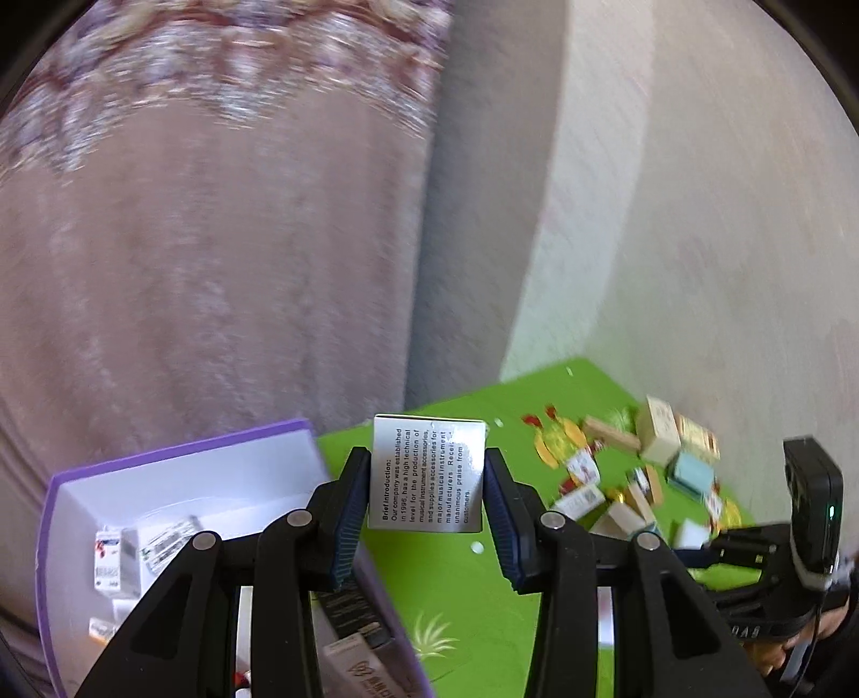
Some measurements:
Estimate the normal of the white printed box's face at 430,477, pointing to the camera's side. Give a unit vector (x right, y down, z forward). [0.02, -0.27, -0.96]
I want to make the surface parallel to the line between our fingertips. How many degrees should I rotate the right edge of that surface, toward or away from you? turn it away from me by 1 degree
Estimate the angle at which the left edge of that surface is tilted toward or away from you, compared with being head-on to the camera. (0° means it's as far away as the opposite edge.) toward by 1 degree
